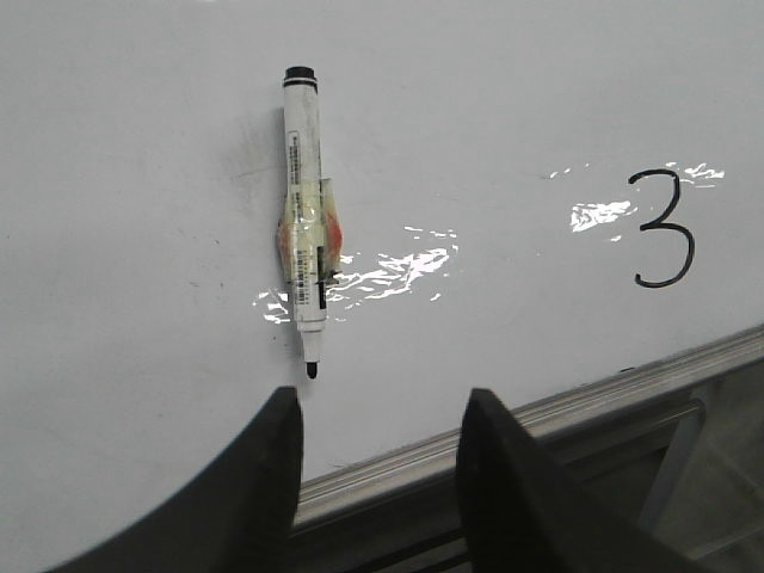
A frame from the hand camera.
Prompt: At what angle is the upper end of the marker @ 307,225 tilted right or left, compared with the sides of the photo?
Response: 2° left

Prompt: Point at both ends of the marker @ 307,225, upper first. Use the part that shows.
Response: 302,67 and 312,377

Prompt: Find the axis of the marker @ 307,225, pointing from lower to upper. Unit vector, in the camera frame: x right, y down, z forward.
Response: (-0.03, -1.00, -0.07)

